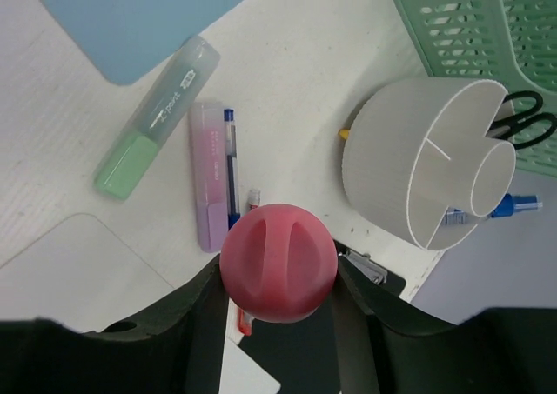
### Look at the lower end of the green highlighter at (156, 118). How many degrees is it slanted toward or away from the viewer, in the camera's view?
6 degrees toward

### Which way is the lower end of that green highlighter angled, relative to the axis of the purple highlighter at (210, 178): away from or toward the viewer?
toward

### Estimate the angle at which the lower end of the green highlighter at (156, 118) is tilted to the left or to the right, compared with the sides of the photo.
34 degrees left

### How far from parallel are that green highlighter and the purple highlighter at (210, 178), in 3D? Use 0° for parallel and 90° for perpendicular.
38 degrees

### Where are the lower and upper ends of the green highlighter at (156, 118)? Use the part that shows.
(105, 194) and (208, 43)

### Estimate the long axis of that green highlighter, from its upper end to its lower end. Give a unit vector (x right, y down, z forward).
x=-0.53, y=0.84, z=-0.10

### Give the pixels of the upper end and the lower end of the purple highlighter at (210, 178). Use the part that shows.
(207, 102) and (213, 252)

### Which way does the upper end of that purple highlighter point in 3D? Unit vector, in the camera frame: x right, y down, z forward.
x=0.02, y=-0.96, z=-0.29

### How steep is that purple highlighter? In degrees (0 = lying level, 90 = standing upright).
3 degrees

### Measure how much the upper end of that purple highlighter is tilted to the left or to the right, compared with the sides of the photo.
2 degrees left

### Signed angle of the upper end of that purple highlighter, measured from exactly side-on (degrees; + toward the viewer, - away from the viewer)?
15

